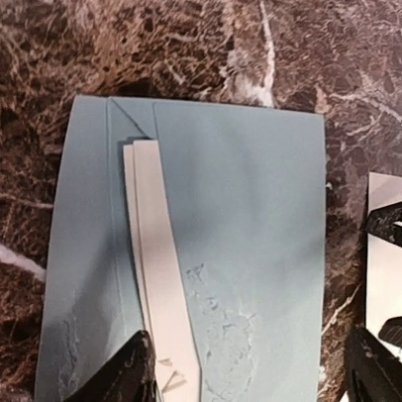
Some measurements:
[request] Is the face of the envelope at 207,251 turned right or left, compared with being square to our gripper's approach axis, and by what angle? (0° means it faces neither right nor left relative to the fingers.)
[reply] right by 41°
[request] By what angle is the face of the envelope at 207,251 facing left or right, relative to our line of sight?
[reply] right by 33°
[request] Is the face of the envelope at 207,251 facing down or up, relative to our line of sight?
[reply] down
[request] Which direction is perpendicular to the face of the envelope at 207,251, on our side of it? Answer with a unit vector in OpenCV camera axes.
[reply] x=0.51, y=0.09, z=-0.85
